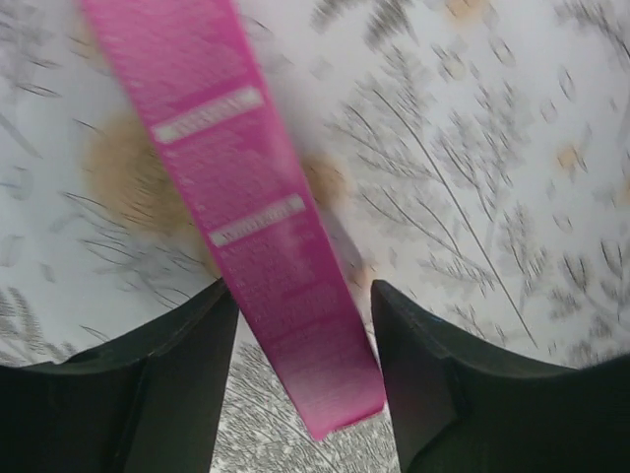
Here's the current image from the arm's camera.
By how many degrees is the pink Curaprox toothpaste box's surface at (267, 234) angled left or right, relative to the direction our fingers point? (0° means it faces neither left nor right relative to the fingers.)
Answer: Right by 12°.
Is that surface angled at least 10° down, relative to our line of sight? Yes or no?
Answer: Yes.
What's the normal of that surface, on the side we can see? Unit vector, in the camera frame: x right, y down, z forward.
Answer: x=0.20, y=0.34, z=-0.92
